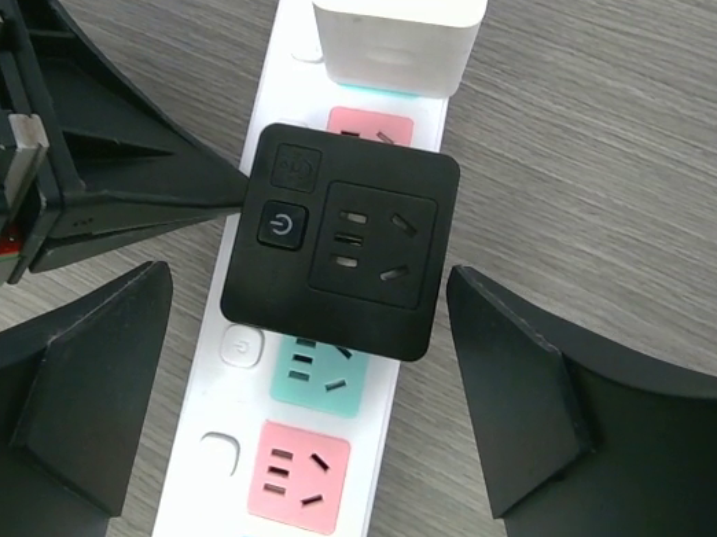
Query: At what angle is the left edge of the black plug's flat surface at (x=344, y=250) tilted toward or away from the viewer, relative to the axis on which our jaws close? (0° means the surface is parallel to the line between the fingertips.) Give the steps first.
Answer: Normal (right, down, forward): [-0.02, -0.05, -1.00]
Line between the fingertips: [1.00, 0.00, 0.08]
Result: Away from the viewer by 5 degrees
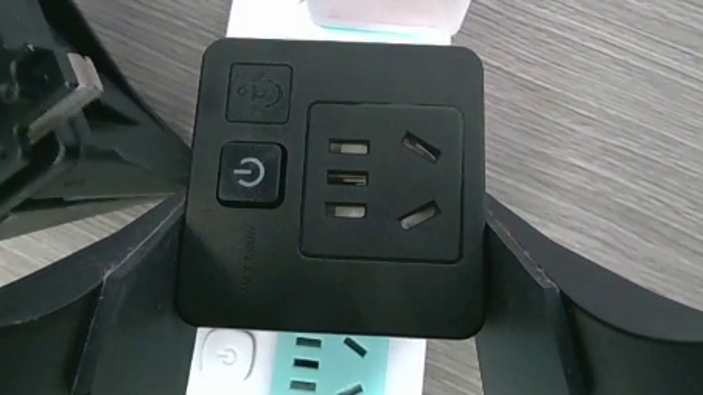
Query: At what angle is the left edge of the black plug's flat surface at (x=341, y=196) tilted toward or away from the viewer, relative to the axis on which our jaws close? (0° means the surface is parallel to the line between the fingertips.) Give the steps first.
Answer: Normal (right, down, forward): [-0.02, -0.16, -0.99]
Line between the fingertips: [1.00, 0.01, 0.01]
Result: Away from the viewer by 1 degree
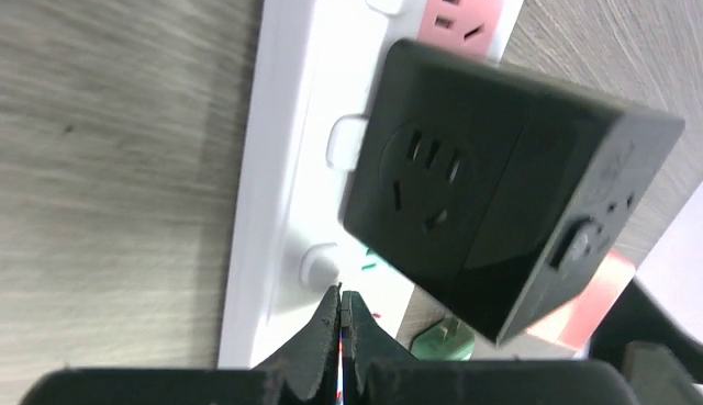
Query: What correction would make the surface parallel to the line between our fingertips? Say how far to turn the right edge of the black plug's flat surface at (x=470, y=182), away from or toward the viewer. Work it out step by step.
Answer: Normal (right, down, forward): [-0.75, 0.08, -0.66]
Line between the fingertips: [1.00, 0.00, 0.01]
Result: Turn it away from the viewer by 49 degrees
